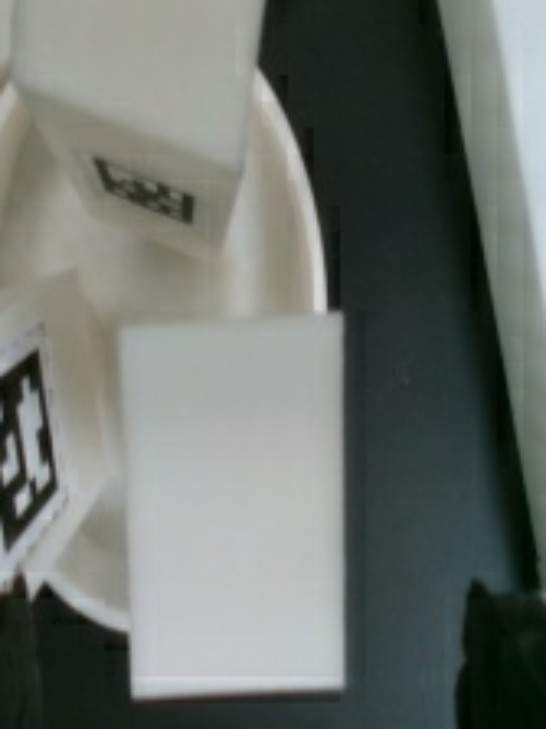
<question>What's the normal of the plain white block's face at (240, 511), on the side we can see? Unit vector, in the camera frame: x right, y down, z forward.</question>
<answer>[0.10, 0.21, -0.97]</answer>
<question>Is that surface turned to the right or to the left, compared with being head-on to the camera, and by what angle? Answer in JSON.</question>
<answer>{"direction": "right", "degrees": 2}</answer>
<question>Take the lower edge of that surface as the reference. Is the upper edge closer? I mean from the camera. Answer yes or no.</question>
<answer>yes</answer>
